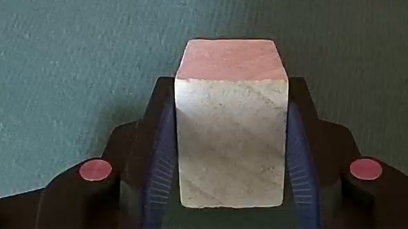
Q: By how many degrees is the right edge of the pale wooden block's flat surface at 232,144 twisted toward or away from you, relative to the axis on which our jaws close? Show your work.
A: Normal (right, down, forward): [-0.03, 0.40, -0.92]
Line between the fingertips: [1.00, 0.01, -0.06]
Result: 2° away from me
